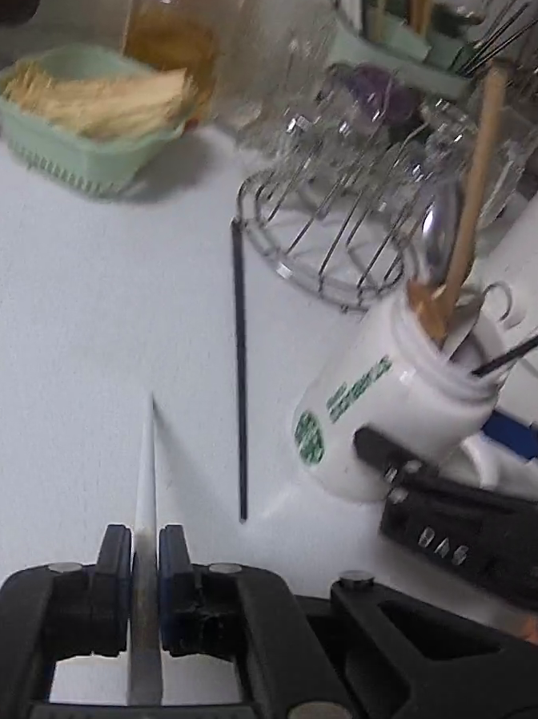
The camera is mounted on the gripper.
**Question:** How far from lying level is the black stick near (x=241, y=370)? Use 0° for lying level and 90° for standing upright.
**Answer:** 0°

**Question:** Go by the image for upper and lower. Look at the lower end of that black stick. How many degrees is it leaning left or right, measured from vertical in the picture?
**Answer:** Right by 1°

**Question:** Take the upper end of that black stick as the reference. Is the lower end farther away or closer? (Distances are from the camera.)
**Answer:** Closer

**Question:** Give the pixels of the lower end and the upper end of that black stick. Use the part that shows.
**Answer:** (x=242, y=522) and (x=235, y=219)

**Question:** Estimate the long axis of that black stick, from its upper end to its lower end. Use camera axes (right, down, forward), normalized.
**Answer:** x=0.04, y=0.80, z=-0.60

